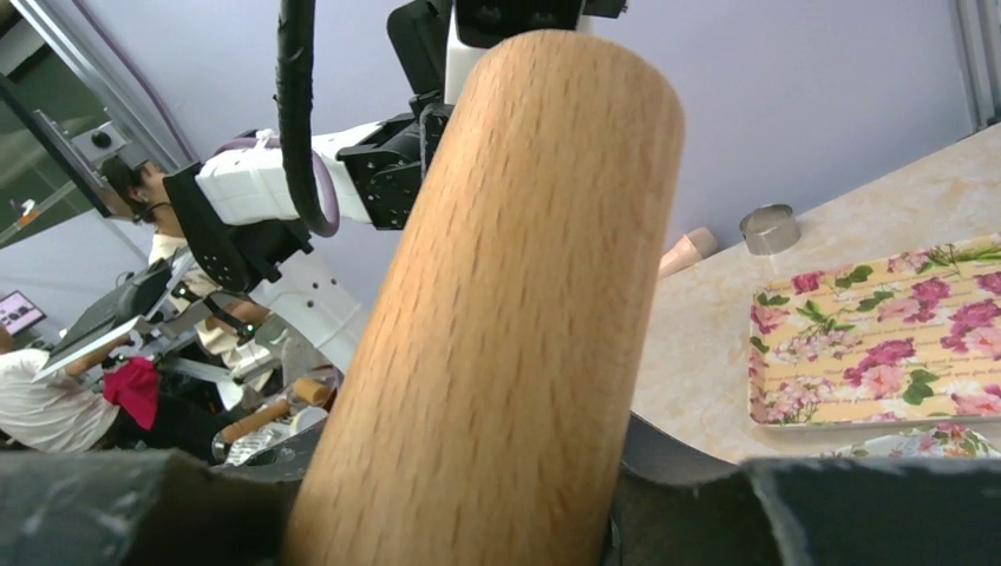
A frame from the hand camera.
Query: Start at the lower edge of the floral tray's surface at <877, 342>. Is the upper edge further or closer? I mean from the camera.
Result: Further.
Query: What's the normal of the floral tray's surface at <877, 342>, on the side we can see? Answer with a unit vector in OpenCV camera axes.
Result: x=-0.52, y=-0.76, z=-0.38
